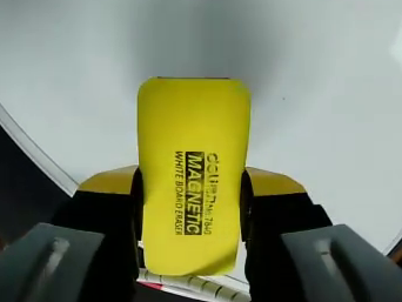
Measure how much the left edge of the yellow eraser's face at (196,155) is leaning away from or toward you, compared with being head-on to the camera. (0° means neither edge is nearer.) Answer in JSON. {"direction": "toward", "degrees": 2}
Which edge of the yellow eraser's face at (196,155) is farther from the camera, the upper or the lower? The lower edge.
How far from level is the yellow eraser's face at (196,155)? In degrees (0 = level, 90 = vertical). 9°.
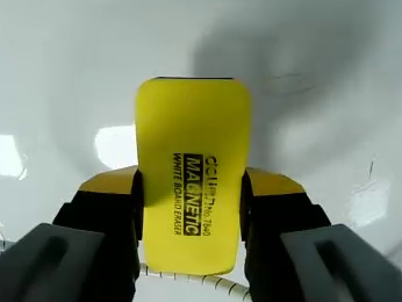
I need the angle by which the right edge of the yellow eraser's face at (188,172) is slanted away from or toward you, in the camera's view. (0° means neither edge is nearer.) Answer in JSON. {"direction": "toward", "degrees": 3}
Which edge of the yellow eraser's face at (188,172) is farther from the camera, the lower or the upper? The lower edge.
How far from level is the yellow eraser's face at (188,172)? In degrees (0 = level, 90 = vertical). 7°.
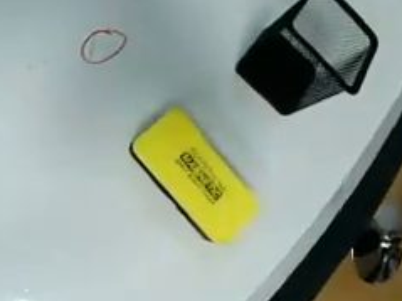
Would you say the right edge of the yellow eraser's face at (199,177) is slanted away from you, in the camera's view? Yes.
